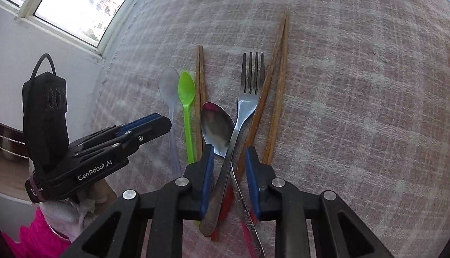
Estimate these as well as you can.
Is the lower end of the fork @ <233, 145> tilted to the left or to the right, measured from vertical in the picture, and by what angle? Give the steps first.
Ends: lower <204, 236>; upper <258, 53>
Result: To the left by 16°.
